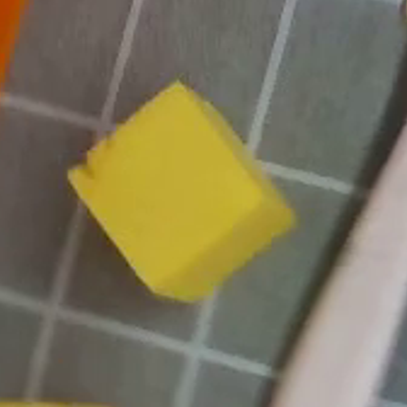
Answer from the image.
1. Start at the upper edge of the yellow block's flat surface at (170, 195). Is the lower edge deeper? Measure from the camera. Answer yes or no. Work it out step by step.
Normal (right, down, forward): x=-0.29, y=-0.15, z=-0.95
Result: no
